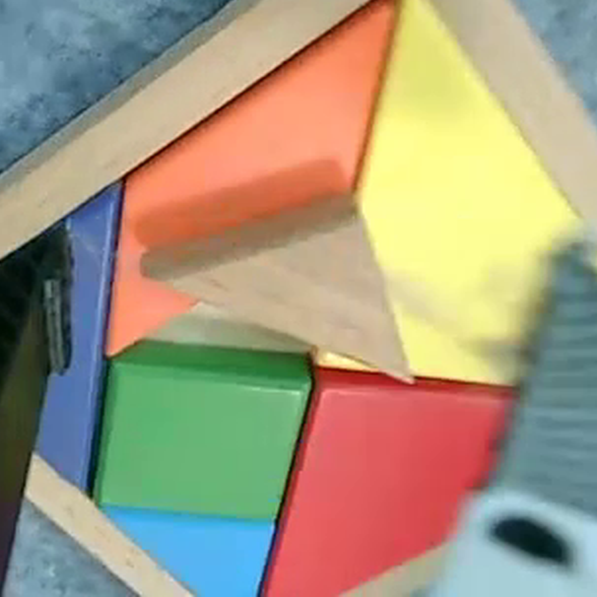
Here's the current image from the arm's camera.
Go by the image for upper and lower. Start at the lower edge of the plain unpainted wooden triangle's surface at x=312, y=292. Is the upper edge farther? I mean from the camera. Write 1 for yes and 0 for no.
0

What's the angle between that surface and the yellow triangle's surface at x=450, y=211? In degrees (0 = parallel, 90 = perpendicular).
8 degrees.

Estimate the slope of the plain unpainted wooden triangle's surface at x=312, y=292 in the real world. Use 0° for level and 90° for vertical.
7 degrees.

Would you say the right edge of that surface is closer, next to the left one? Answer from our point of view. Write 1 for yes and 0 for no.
0

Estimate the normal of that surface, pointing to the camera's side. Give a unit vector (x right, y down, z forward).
(0.17, 0.67, -0.72)

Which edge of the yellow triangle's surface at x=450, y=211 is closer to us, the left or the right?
The left edge.

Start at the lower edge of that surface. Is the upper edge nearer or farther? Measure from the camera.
Nearer.

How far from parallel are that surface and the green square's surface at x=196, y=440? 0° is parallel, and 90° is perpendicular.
1 degree.

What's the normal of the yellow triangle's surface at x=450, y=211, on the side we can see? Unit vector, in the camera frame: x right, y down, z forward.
(0.17, 0.57, -0.81)

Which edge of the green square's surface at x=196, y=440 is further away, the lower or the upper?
The lower edge.

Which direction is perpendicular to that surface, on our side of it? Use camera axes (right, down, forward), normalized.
(0.17, 0.56, -0.81)

